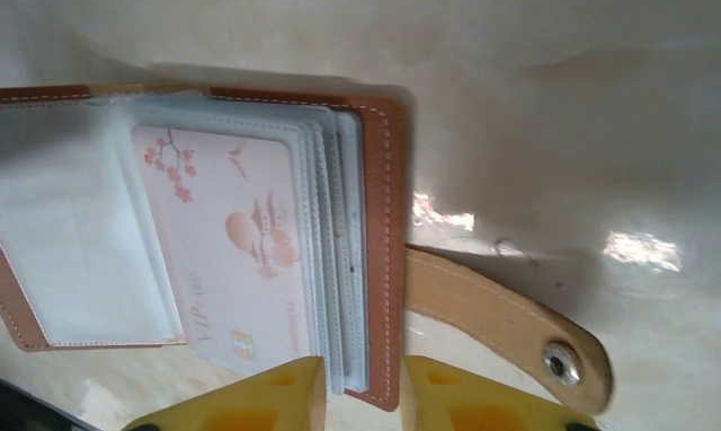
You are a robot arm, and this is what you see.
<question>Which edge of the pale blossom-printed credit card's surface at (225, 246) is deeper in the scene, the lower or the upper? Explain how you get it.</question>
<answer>Normal (right, down, forward): (-0.38, 0.44, -0.81)
Result: lower</answer>
